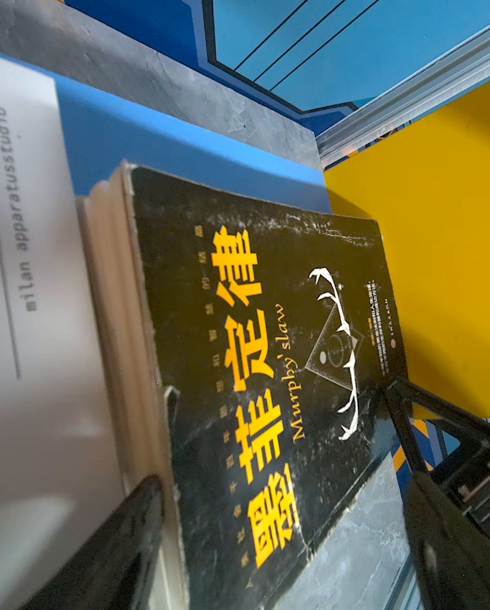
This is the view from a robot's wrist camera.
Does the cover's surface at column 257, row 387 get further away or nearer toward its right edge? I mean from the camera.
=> Further away.
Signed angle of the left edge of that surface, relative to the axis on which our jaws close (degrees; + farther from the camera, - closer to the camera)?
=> -54
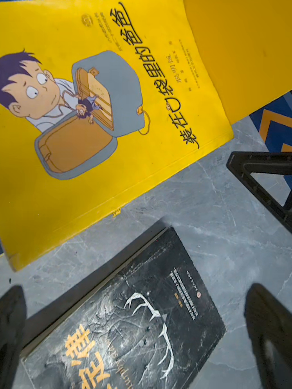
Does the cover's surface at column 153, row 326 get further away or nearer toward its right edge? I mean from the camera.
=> Further away.
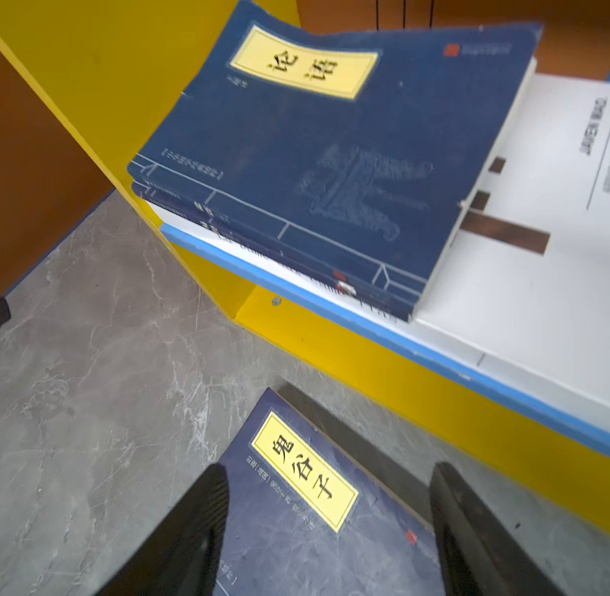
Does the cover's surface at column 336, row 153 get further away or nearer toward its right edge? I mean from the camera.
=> Nearer.
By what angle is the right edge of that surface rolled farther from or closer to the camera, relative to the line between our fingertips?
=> 16° closer.
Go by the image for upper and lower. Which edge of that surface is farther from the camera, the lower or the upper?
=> Upper.
